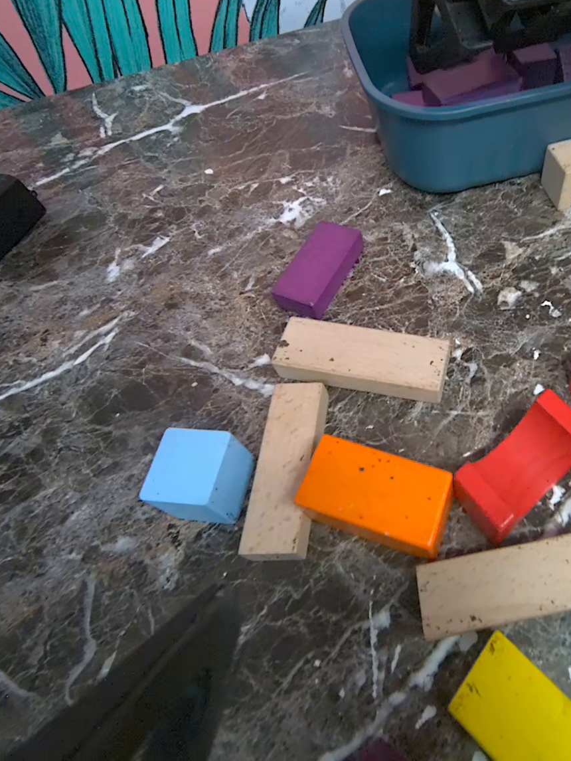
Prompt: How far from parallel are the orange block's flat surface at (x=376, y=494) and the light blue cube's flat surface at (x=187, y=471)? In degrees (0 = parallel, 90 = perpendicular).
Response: 1°

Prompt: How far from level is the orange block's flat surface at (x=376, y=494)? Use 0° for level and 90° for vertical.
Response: 1°

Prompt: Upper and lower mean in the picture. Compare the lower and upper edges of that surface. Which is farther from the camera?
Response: the upper edge

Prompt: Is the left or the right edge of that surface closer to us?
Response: the right edge

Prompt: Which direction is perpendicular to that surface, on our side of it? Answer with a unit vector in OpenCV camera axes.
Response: [-0.34, -0.47, -0.81]

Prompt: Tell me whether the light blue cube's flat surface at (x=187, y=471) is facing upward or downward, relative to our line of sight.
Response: upward

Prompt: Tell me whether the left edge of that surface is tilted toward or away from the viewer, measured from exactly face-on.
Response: away from the viewer

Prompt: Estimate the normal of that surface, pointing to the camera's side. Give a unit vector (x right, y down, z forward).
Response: [-0.31, -0.48, -0.82]

